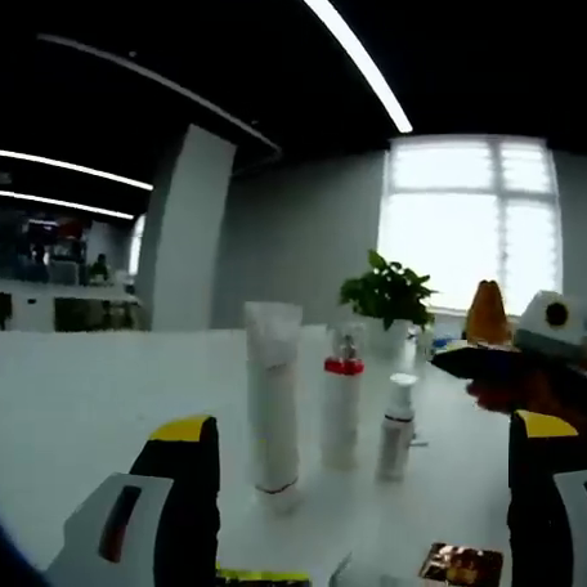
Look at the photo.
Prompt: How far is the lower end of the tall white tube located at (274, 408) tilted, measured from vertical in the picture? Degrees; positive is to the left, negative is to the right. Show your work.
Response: Ends: lower (281, 510); upper (275, 303)
Result: -2

